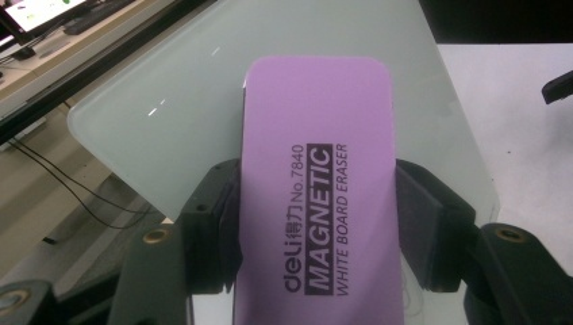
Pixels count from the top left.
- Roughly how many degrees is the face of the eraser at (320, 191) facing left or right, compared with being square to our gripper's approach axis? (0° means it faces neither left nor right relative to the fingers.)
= 3 degrees right
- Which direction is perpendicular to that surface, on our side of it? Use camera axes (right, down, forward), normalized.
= (0.04, -0.19, -0.98)
